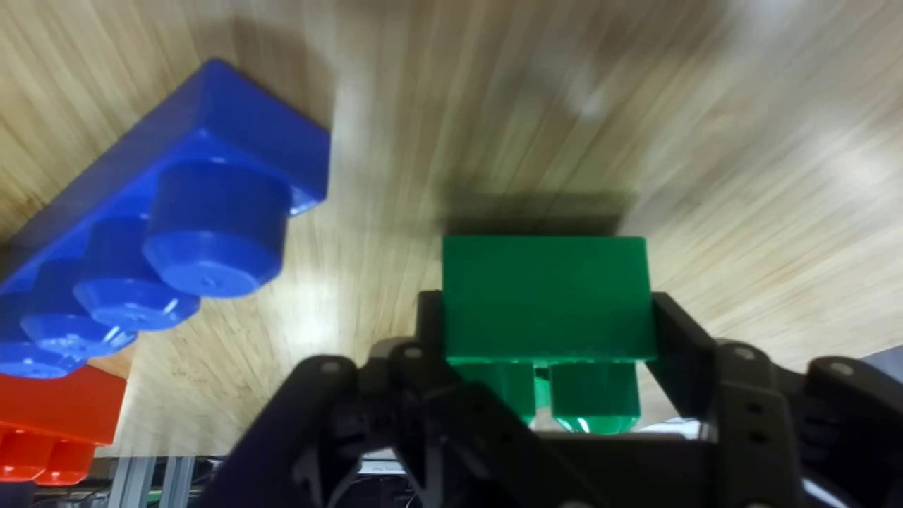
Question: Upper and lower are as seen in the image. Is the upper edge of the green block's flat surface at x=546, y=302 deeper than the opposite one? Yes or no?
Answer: Yes

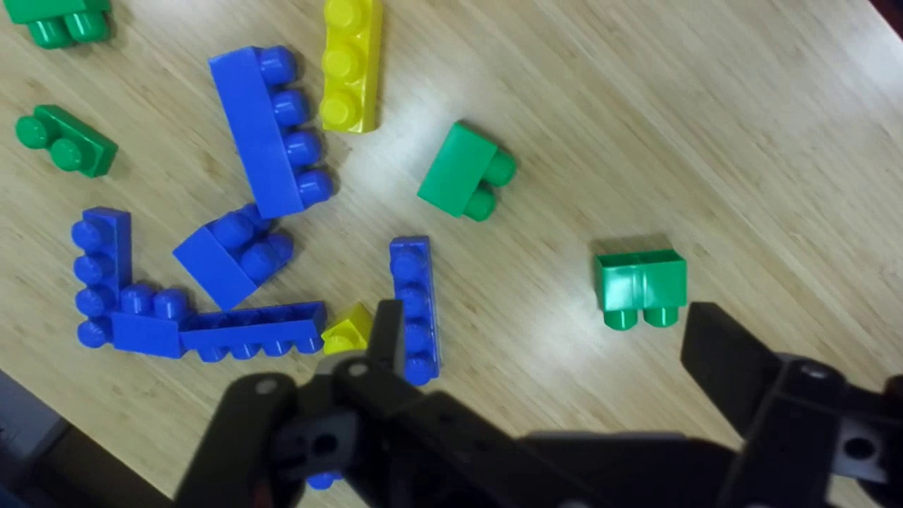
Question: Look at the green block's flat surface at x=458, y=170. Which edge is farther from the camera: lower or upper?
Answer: Lower

